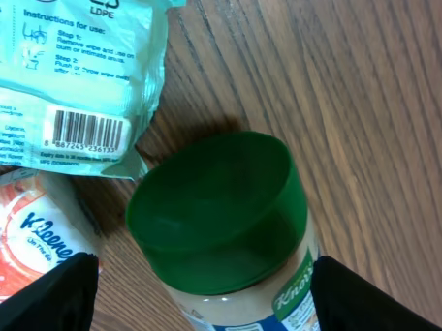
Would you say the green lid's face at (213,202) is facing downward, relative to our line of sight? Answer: No
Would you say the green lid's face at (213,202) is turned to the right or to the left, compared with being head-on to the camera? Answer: Left
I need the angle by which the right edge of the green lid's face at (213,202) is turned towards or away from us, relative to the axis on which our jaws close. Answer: 20 degrees towards
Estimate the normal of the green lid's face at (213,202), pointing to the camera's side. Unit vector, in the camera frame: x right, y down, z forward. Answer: x=-0.31, y=-0.69, z=-0.65
